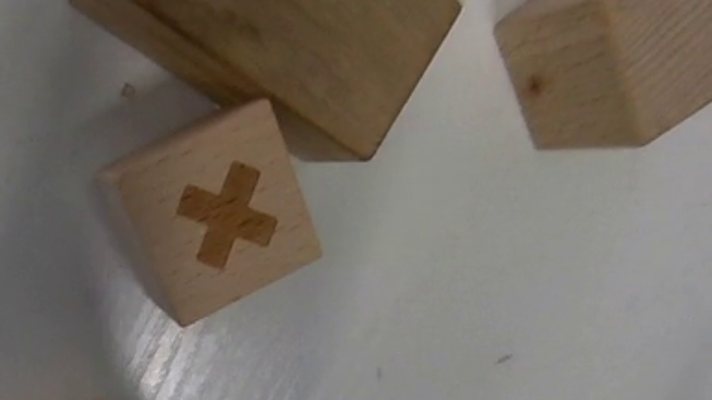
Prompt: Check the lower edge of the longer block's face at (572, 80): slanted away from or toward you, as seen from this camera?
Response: away

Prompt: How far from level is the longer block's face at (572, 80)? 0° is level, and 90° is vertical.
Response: 88 degrees

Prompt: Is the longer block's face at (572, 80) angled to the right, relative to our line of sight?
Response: no

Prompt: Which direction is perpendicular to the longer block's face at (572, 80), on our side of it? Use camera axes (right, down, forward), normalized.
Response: (-0.77, 0.52, -0.36)

